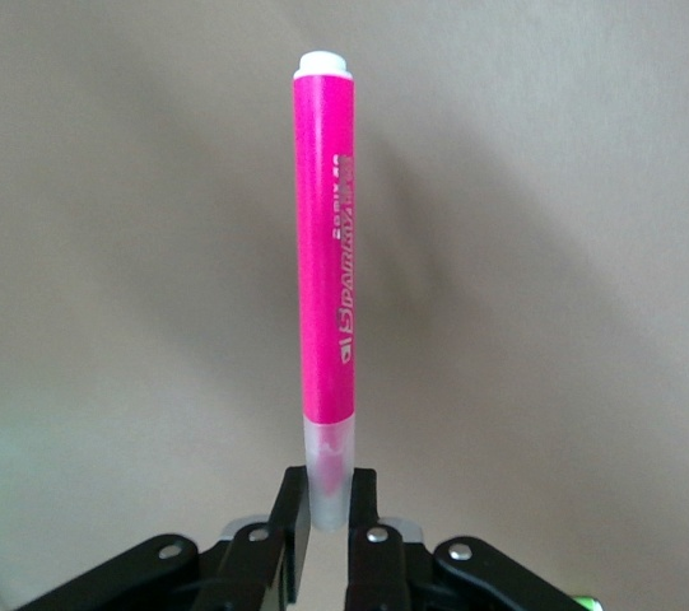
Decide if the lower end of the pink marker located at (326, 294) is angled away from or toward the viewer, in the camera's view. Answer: away from the viewer
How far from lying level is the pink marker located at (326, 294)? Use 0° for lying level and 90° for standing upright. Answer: 7°
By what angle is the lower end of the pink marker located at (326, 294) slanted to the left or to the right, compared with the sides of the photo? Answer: to the right by 1°
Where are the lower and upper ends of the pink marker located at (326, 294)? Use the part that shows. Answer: (331, 530) and (322, 51)
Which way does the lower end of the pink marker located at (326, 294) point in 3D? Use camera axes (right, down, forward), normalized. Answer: [0.01, 0.97, 0.26]
